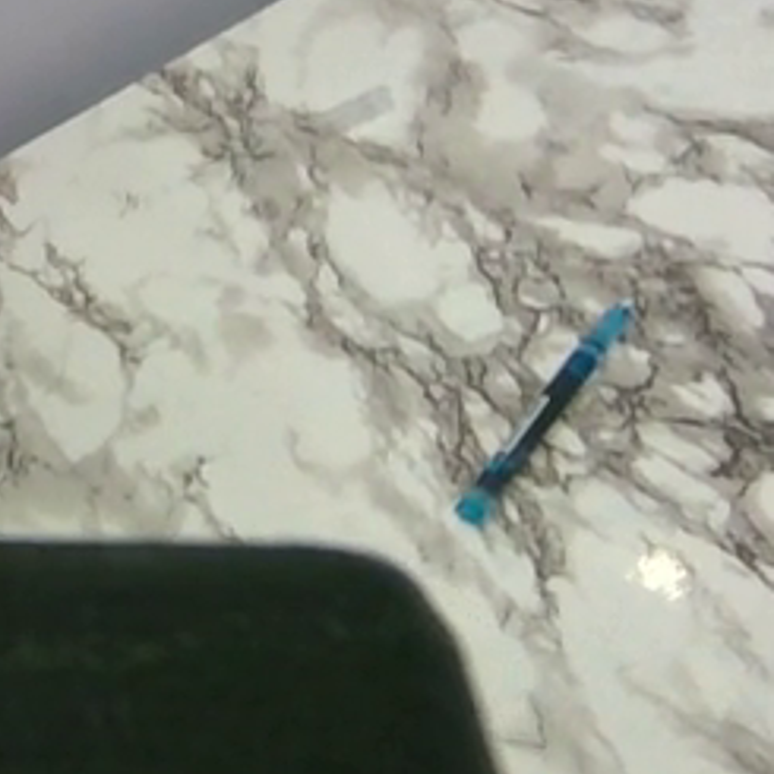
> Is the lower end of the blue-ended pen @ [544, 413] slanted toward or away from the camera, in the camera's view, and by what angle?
32 degrees toward
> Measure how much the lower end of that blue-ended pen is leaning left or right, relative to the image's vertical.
37 degrees left
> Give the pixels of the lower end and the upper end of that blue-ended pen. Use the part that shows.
[465, 519] and [625, 304]
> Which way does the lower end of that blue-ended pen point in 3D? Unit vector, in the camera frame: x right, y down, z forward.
(-0.53, 0.70, -0.48)
